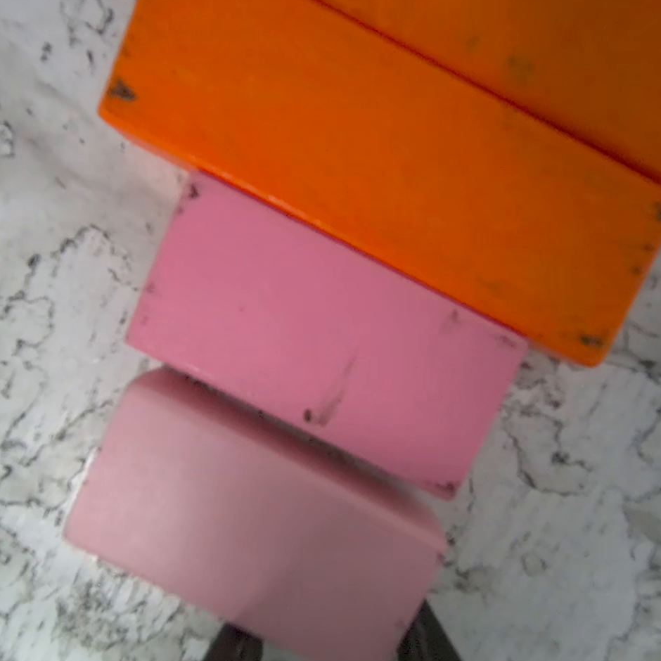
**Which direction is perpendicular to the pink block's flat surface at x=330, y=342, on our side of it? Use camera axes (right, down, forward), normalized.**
x=0.00, y=0.03, z=-1.00

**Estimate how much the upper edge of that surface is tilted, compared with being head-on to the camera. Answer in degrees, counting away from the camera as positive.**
-3

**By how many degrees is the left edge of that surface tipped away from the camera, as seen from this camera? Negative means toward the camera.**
0

